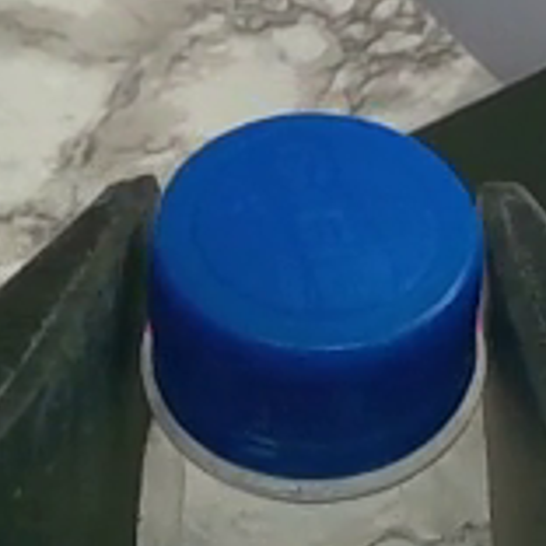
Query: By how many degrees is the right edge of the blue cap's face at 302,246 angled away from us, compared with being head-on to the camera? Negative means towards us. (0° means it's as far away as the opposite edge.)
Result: -1
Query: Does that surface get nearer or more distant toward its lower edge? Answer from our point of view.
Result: nearer
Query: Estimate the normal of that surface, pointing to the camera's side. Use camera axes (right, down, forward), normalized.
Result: [-0.03, -0.60, -0.80]
